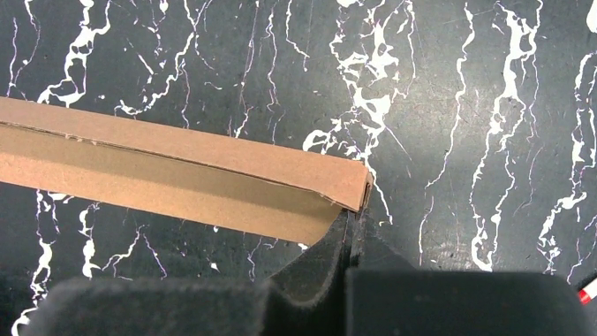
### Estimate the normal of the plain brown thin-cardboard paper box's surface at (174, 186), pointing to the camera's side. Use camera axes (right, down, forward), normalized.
x=-0.29, y=0.35, z=-0.89

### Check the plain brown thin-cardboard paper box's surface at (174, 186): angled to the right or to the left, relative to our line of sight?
left

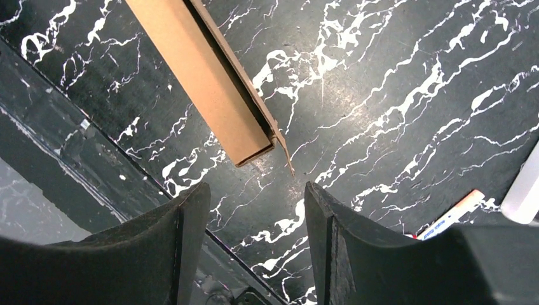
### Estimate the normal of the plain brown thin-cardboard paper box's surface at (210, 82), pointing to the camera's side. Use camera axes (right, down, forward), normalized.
x=-0.03, y=0.24, z=-0.97

